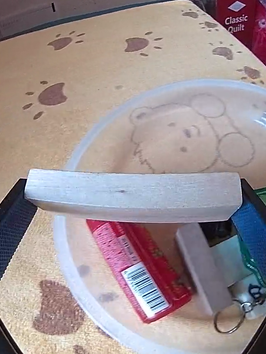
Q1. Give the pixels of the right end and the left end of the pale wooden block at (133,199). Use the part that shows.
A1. (241,197) and (25,189)

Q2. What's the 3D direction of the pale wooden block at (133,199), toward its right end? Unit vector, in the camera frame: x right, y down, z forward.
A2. [1.00, 0.04, -0.08]

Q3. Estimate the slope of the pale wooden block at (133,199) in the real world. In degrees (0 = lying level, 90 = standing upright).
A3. 4°

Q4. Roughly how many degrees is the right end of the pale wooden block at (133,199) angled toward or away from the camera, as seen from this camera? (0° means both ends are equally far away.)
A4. Toward by 5°

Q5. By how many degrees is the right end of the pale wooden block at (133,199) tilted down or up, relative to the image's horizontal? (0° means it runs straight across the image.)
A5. Down by 2°

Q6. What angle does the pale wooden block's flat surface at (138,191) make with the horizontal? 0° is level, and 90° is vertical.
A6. 11°

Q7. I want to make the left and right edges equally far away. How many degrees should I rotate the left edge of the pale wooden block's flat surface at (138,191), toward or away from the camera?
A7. Turn it toward the camera by 3°

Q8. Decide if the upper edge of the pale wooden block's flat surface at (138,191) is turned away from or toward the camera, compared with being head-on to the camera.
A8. Away

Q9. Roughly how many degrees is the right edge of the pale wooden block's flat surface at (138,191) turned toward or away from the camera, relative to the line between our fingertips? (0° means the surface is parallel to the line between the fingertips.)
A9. Toward by 4°

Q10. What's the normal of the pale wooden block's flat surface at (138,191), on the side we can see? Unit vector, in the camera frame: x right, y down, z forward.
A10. [-0.07, -0.35, -0.93]

